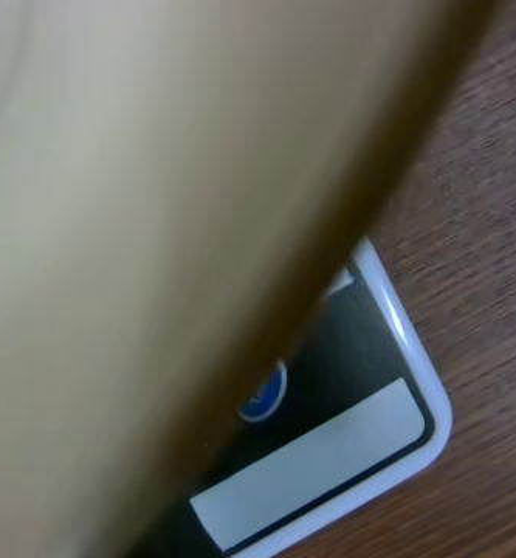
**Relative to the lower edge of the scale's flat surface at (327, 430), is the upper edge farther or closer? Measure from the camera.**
Closer

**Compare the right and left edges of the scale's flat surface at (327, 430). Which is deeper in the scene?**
Right

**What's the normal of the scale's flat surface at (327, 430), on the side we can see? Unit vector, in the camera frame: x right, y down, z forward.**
(0.27, 0.11, -0.96)

